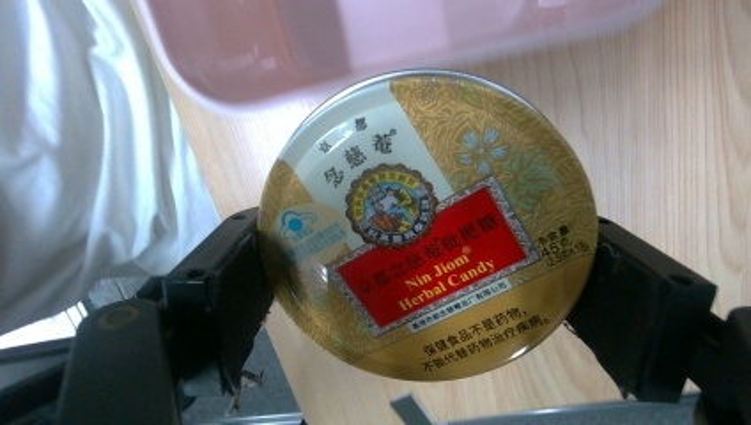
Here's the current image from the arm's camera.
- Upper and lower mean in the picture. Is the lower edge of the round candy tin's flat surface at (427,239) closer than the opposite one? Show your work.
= Normal (right, down, forward): [-0.07, 0.30, -0.95]
Result: no
